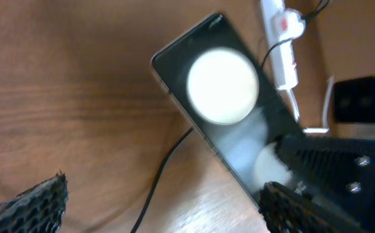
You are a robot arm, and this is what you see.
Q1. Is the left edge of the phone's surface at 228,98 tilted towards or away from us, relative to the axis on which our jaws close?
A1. Towards us

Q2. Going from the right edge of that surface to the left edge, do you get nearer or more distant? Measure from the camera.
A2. Nearer

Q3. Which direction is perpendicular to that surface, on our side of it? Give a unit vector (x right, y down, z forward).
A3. [0.31, 0.03, -0.95]

